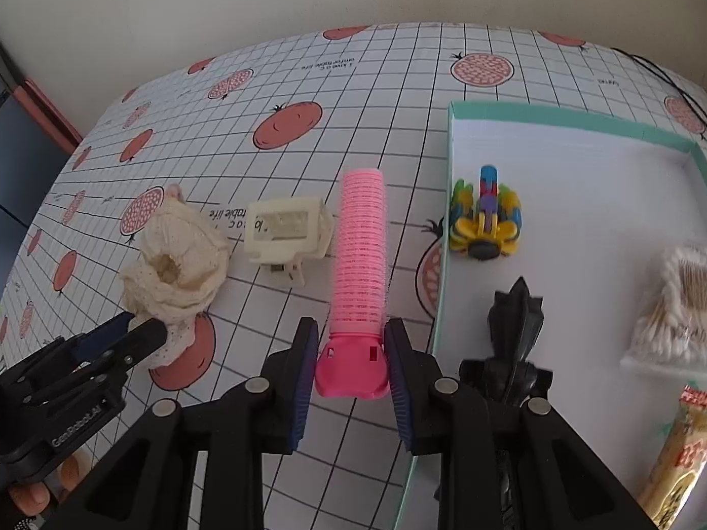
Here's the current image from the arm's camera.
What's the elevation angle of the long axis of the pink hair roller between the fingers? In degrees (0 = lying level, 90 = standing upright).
5 degrees
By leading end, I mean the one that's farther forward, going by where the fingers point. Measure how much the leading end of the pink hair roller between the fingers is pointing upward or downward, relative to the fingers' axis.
up by 52 degrees
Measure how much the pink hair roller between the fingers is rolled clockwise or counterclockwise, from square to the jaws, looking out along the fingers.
CW by 4 degrees
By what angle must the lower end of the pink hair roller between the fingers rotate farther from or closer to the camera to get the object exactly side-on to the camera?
turn it farther from the camera by 19 degrees
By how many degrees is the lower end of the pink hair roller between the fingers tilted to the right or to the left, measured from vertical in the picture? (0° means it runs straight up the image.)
left by 3 degrees
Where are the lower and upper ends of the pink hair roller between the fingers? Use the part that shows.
(353, 398) and (364, 168)
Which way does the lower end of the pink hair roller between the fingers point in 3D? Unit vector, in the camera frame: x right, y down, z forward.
x=-0.05, y=0.94, z=-0.33
